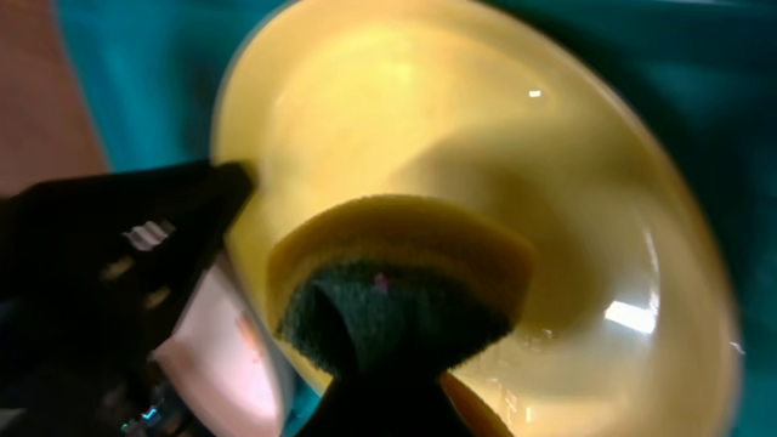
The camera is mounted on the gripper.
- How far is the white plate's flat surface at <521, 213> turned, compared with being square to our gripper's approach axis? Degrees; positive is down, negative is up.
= 4
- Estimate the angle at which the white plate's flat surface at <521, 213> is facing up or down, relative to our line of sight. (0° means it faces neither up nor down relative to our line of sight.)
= 23 degrees down.
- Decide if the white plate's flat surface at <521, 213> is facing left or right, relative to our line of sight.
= Left.
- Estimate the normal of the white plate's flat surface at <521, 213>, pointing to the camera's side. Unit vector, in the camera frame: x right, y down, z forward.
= [-0.61, 0.38, -0.70]
